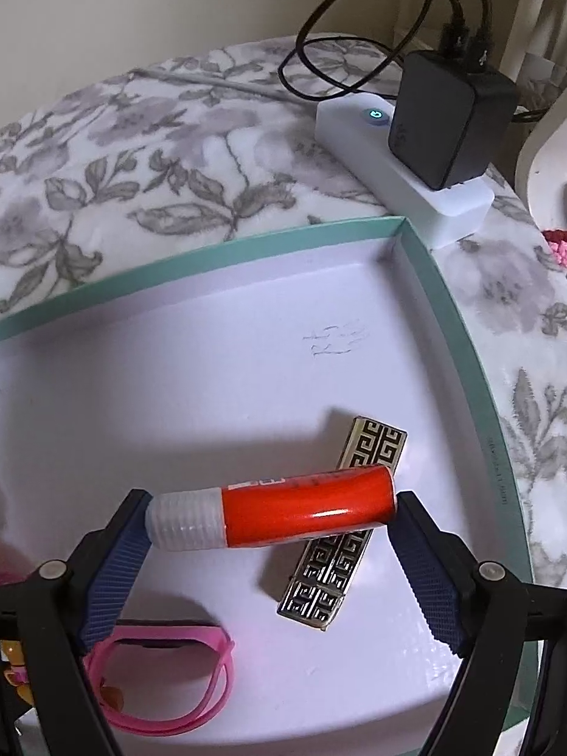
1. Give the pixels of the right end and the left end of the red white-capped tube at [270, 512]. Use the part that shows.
[394, 488] and [146, 527]
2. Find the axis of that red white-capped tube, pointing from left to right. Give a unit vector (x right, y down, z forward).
x=0.98, y=-0.13, z=0.14
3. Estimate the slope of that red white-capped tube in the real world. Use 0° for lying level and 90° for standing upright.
6°
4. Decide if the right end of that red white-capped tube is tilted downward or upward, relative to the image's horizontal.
upward
